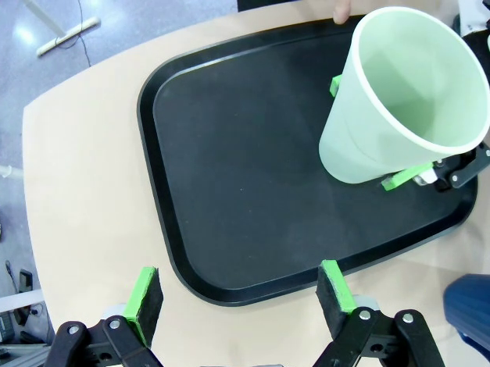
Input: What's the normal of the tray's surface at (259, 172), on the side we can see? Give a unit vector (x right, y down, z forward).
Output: [-0.07, -0.15, -0.99]
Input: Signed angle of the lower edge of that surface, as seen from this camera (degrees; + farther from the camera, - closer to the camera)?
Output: -11
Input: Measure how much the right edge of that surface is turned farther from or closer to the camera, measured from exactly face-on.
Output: 1° closer
